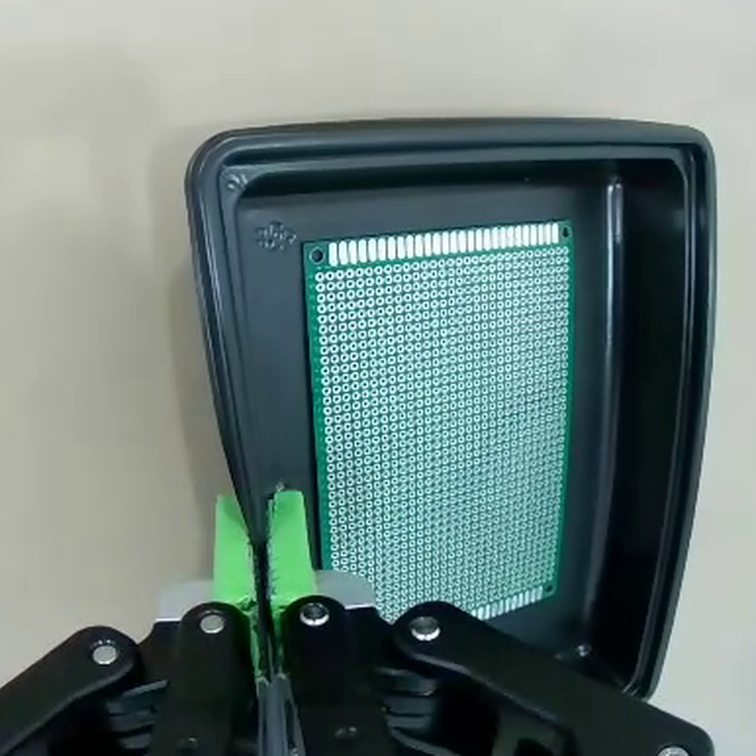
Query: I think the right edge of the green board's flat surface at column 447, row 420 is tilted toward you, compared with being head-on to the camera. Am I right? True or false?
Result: False.
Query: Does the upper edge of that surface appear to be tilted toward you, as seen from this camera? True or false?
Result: True.
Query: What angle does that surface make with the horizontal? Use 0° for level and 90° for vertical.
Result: 2 degrees.
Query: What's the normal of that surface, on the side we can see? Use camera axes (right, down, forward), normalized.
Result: (0.40, 0.24, -0.88)
